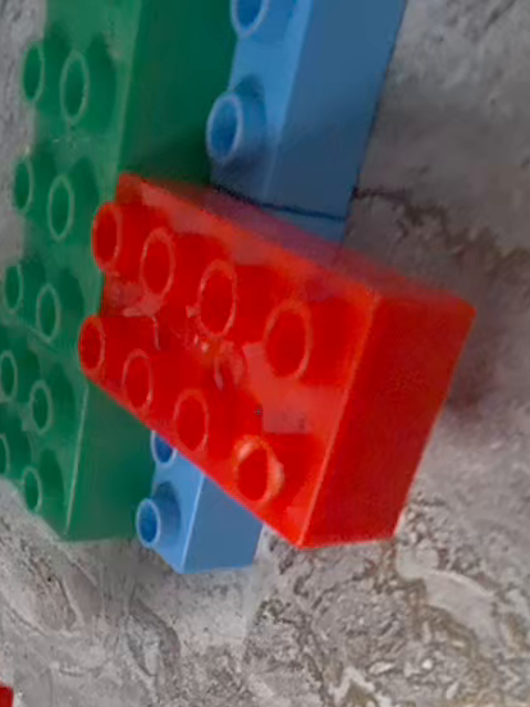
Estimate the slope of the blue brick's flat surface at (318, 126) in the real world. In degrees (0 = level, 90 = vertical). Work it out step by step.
Normal (right, down, forward): x=0.58, y=0.32, z=-0.75
Up: x=-0.76, y=-0.06, z=-0.64
Result: 88 degrees
